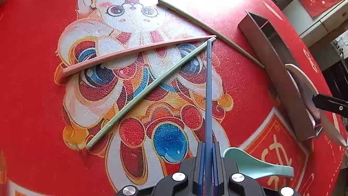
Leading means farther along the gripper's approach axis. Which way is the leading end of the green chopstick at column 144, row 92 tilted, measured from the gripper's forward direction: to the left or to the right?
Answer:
to the right
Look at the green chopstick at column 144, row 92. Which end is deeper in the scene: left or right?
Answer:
the right end
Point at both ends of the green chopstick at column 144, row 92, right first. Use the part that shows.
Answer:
column 208, row 43 and column 87, row 148
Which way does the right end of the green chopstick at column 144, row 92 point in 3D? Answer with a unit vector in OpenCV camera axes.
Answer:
(0.62, -0.60, 0.51)
